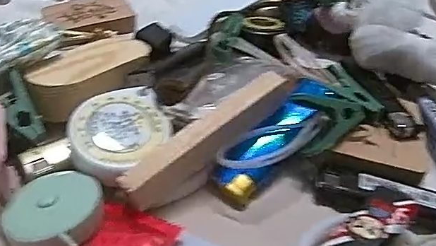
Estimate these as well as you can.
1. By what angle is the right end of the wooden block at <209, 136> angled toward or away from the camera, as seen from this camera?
away by 22°
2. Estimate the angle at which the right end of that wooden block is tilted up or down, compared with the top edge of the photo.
up by 37°
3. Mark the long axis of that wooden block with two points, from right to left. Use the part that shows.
<292, 74> and <128, 200>
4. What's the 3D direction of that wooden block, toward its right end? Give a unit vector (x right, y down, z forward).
(0.74, -0.56, 0.38)
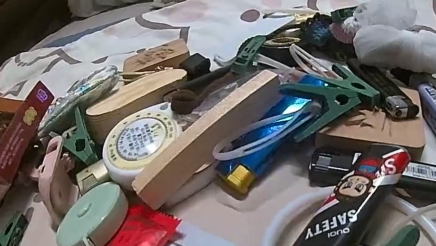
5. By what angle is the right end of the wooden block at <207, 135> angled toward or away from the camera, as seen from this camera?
away by 10°
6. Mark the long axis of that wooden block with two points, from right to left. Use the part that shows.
<278, 78> and <142, 200>
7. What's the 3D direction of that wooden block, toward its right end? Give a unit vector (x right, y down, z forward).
(0.76, -0.62, 0.20)
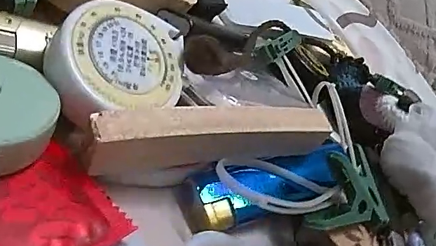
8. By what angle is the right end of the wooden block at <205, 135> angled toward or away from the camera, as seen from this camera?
away by 34°
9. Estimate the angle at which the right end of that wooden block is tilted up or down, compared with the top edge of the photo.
up by 4°
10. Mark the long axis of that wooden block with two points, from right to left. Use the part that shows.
<329, 131> and <83, 148>
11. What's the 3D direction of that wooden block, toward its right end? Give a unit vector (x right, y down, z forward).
(0.84, -0.02, 0.54)
